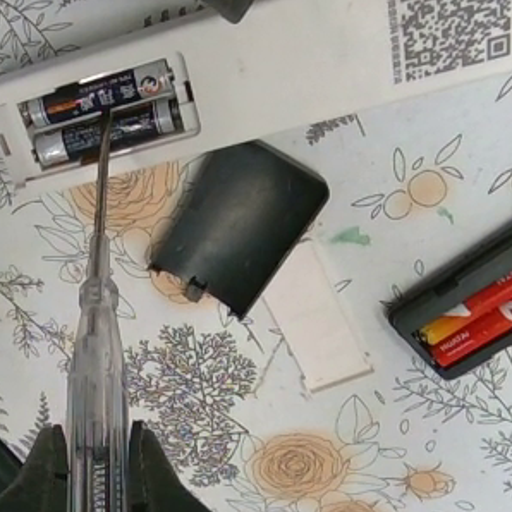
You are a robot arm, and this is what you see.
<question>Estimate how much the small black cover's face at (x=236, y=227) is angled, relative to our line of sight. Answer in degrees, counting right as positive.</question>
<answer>-7</answer>
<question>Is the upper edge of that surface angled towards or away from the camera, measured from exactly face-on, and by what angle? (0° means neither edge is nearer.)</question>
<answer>Towards by 26 deg.</answer>
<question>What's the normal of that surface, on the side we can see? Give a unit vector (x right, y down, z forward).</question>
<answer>[-0.09, 0.47, -0.88]</answer>
